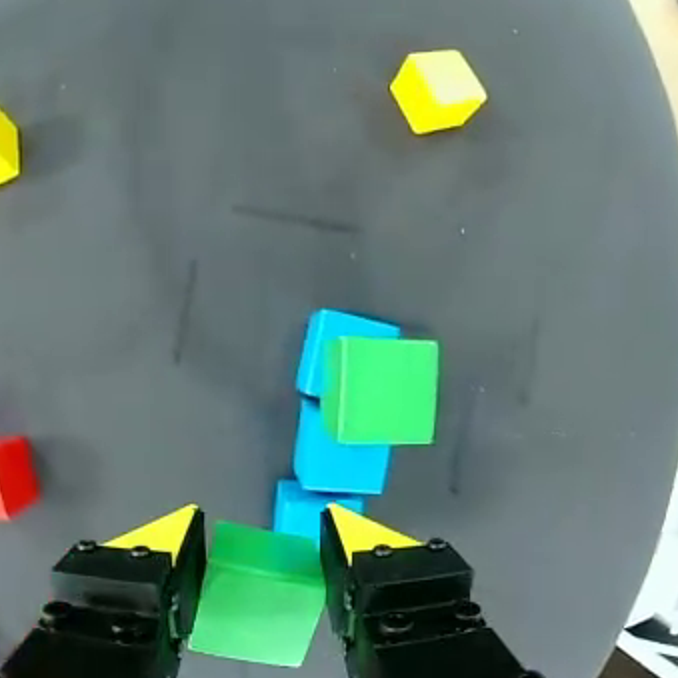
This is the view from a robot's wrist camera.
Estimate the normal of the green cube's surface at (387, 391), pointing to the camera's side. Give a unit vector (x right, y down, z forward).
x=0.23, y=-0.03, z=-0.97
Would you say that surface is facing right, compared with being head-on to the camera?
yes
